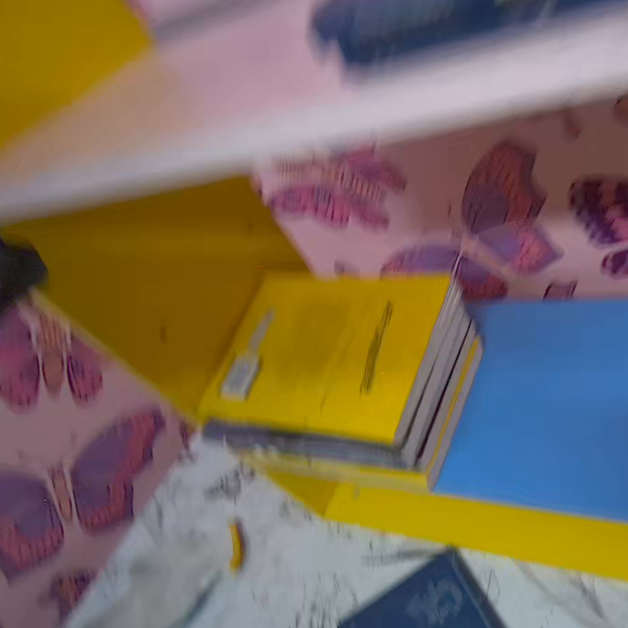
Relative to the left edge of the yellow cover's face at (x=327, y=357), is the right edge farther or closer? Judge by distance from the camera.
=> closer
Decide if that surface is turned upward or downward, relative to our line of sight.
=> up
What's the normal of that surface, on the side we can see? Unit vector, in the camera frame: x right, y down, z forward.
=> x=-0.57, y=-0.59, z=-0.57
